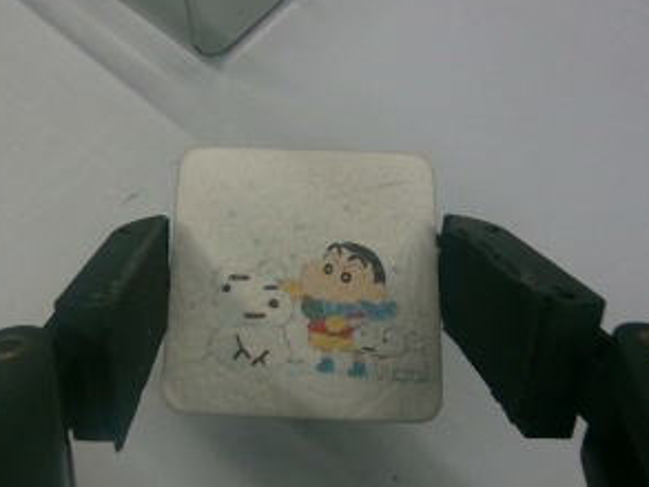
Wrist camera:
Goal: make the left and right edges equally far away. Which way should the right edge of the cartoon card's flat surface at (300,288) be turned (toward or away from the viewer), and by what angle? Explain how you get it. Normal (right, down, forward): (0.08, -0.23, -0.97)
Result: Turn it toward the viewer by 2 degrees.
